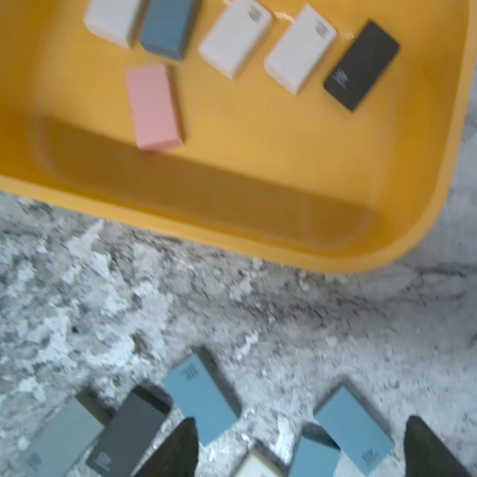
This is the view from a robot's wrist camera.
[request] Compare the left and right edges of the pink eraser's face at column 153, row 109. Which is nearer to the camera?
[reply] Right.
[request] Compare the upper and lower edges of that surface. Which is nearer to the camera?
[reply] Lower.
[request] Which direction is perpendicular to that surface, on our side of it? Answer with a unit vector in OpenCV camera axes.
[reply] [-0.17, -0.13, -0.98]
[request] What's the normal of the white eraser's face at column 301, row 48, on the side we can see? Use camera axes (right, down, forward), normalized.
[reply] [-0.15, -0.05, -0.99]
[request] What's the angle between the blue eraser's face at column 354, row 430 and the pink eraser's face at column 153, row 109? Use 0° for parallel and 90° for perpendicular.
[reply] 2 deg.
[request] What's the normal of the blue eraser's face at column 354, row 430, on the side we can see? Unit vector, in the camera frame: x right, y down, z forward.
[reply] [-0.17, -0.16, -0.97]
